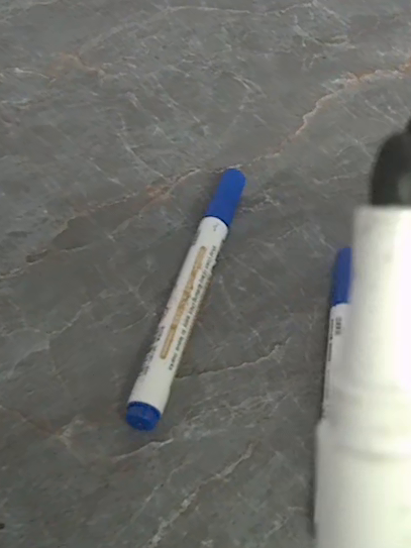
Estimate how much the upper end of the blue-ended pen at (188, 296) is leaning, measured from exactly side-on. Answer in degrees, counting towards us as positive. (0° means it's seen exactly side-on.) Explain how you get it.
Ends: upper (236, 169); lower (137, 429)
Axis, lower to upper (right, down, forward): (0.29, -0.76, 0.59)
Result: -35
